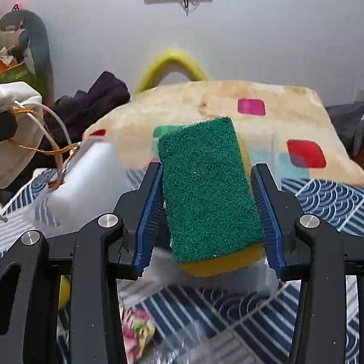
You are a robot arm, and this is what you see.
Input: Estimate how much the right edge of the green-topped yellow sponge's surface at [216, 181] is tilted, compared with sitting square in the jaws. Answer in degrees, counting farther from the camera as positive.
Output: -8
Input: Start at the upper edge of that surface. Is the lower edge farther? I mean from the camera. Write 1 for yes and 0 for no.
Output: 0
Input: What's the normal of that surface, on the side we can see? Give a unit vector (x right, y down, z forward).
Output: [-0.20, -0.35, -0.92]
